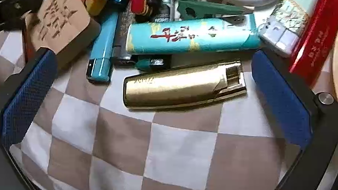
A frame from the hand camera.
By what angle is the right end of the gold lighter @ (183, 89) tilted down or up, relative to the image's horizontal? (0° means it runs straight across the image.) up by 9°
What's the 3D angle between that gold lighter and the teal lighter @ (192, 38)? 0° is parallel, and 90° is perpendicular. 13°
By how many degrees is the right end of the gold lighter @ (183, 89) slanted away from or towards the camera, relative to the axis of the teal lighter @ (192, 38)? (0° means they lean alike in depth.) 0°
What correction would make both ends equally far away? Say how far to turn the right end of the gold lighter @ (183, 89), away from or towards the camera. turn it away from the camera by 14°
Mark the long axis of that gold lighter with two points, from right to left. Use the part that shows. (244, 77) and (122, 96)
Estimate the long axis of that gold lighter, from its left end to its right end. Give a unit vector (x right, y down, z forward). [0.95, -0.13, -0.28]
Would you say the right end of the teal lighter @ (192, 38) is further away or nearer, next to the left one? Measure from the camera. nearer
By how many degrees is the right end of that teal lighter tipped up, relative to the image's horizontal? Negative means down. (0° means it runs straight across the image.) 0
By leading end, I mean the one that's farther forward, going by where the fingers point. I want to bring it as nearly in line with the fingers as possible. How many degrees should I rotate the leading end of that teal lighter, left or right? turn it right by 71°
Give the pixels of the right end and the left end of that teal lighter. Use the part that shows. (259, 36) and (125, 37)
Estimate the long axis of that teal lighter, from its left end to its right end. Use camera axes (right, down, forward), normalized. [0.95, 0.09, -0.29]
